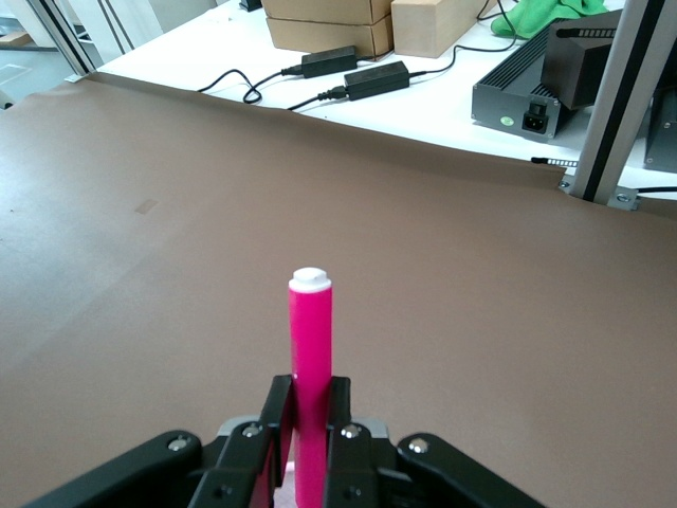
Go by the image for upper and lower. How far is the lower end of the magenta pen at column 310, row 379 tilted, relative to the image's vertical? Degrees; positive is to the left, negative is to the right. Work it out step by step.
Ends: lower column 310, row 507; upper column 310, row 268
Result: 0

